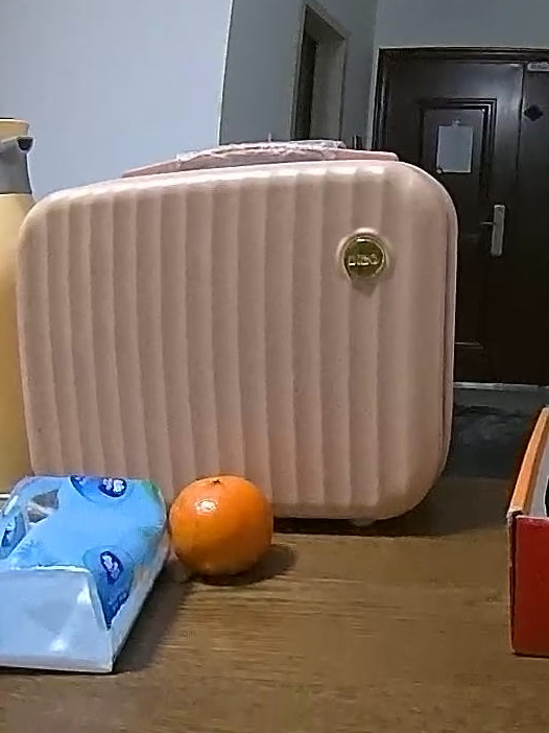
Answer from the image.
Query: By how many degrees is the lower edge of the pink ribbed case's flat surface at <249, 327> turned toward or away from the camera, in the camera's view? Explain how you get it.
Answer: Normal (right, down, forward): [-0.28, 0.16, -0.95]
Result: 7° away
